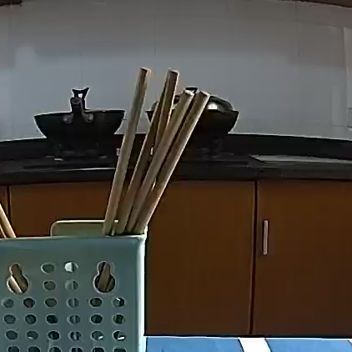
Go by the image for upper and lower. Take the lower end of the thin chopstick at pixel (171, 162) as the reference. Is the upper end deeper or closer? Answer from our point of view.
Closer.
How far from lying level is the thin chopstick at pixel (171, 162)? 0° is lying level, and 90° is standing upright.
61 degrees.
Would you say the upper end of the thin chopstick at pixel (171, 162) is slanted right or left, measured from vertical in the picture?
Right.
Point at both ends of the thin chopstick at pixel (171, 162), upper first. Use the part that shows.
(204, 92) and (137, 234)
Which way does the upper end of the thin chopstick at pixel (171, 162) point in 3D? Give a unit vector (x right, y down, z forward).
[0.41, -0.85, -0.35]
